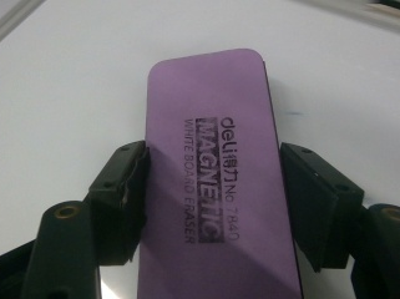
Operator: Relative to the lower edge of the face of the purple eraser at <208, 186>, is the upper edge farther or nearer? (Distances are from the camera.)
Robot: farther
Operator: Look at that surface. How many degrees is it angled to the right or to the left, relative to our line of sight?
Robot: 5 degrees left
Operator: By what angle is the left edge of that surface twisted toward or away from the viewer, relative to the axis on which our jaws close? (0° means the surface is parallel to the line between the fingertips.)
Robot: 10 degrees away
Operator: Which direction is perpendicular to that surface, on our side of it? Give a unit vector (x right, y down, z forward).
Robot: (-0.12, -0.34, -0.93)
